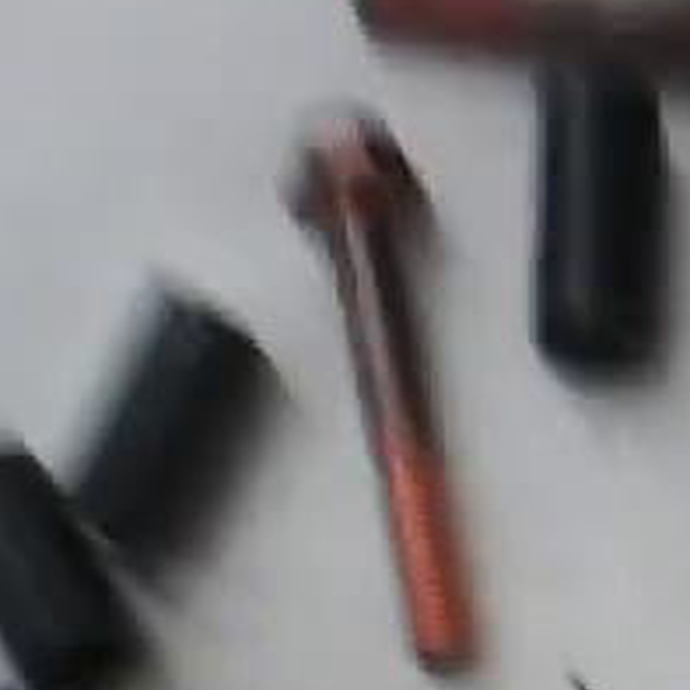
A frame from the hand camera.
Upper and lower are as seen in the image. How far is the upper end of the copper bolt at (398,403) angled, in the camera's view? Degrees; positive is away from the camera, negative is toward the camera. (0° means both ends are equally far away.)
25
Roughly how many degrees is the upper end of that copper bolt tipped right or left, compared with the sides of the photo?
Left by 12 deg
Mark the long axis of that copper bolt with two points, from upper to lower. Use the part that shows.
(337,116) and (454,671)
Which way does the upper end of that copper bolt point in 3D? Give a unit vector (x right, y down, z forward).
(-0.17, -0.88, 0.45)
